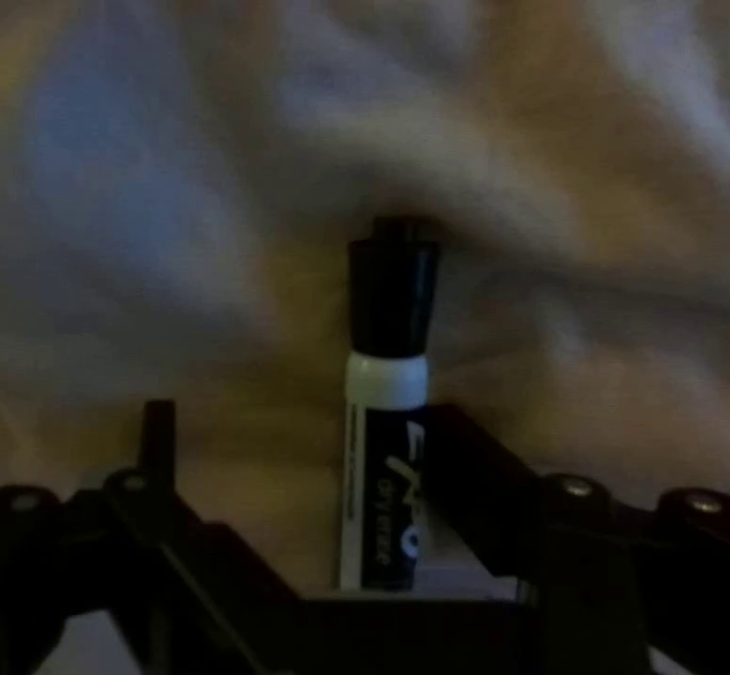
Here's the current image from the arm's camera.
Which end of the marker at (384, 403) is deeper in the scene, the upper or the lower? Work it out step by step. Ends: upper (394, 217); lower (374, 595)
Axis, lower to upper (right, down, forward): (0.04, -0.98, -0.21)
Result: lower
